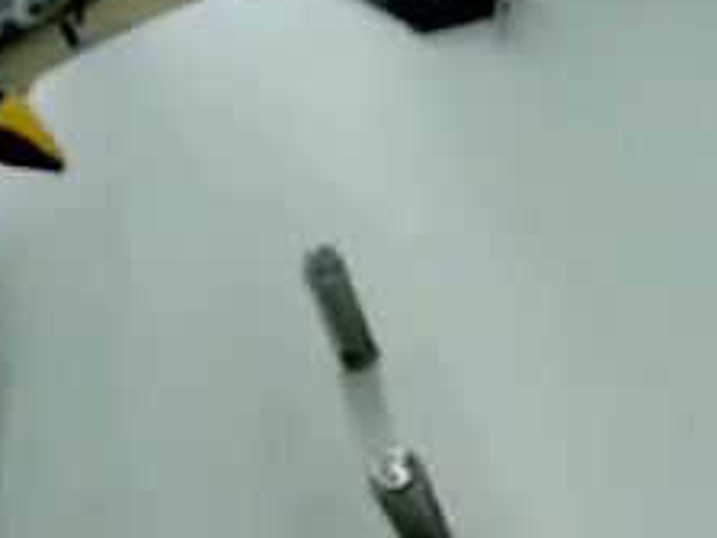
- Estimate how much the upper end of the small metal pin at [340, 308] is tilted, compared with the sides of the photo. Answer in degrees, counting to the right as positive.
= -21
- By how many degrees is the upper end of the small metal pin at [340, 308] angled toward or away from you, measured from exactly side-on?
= toward by 46 degrees
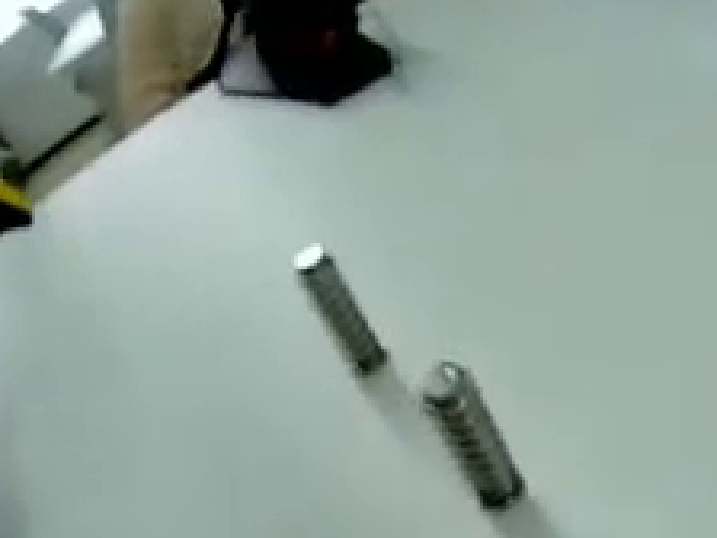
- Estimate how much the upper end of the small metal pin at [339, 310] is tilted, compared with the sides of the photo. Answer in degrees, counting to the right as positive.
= -30
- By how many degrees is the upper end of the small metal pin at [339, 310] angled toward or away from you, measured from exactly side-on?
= toward by 36 degrees
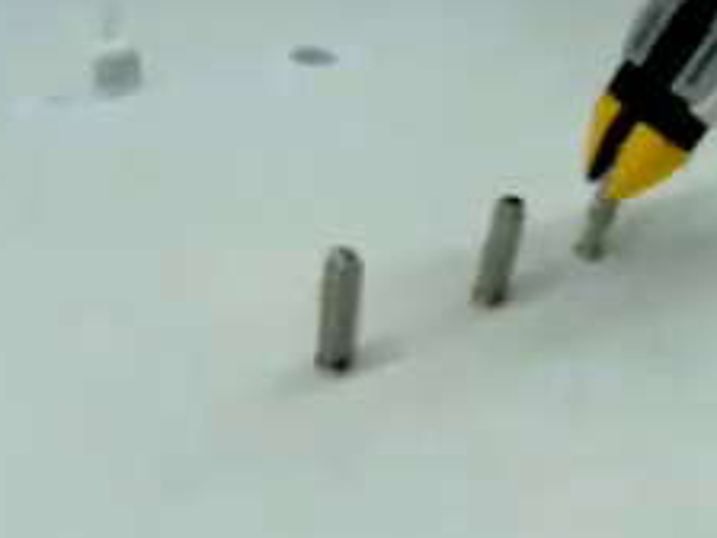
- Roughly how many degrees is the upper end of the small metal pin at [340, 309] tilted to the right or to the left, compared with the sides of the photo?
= right by 5 degrees
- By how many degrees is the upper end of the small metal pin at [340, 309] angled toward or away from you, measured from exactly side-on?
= toward by 41 degrees
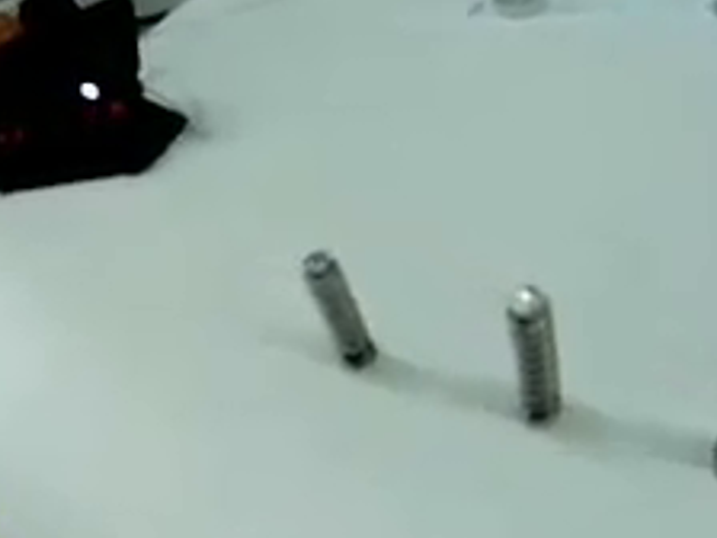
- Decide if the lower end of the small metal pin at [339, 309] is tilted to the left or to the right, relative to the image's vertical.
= right
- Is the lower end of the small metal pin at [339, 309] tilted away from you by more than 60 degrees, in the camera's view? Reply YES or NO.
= NO
